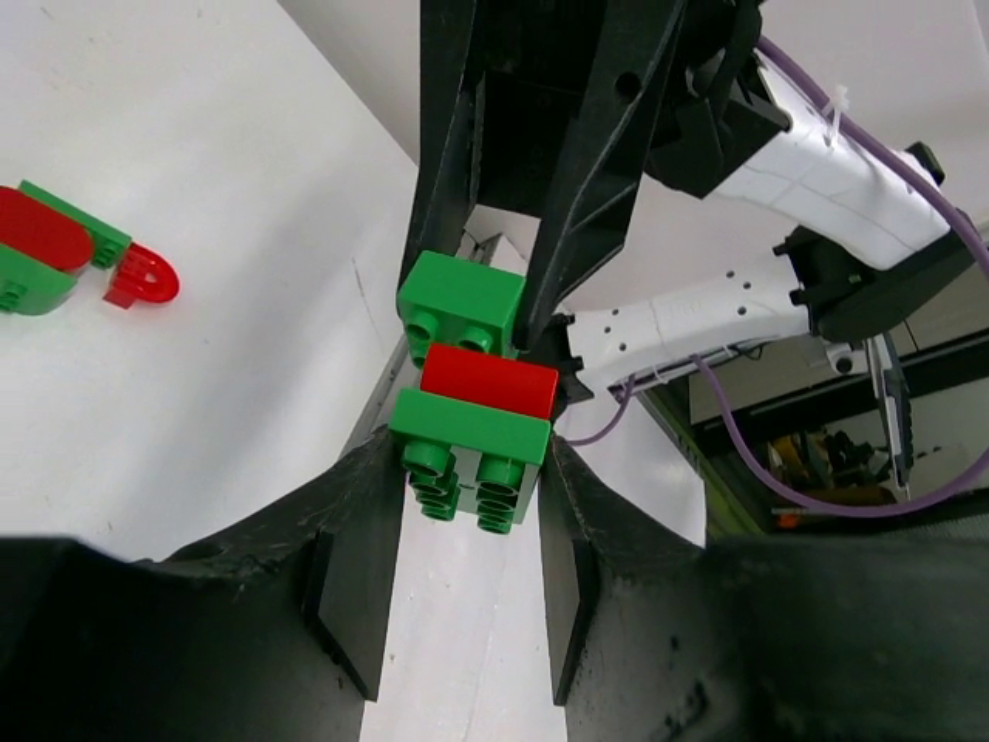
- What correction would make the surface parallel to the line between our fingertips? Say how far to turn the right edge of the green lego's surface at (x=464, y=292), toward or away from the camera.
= Turn it toward the camera by 2 deg
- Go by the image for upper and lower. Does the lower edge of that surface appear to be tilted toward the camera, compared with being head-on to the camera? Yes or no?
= Yes
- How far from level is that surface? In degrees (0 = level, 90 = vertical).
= 48 deg
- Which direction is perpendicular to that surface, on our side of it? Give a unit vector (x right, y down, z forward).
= x=0.03, y=-0.51, z=-0.86
